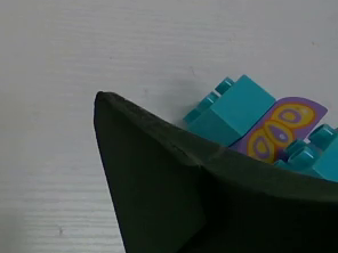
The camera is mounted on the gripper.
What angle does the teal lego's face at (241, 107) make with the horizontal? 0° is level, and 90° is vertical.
10°

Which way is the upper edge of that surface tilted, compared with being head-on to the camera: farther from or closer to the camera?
farther from the camera

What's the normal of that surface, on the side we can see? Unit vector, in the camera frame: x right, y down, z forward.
x=0.24, y=-0.41, z=-0.88

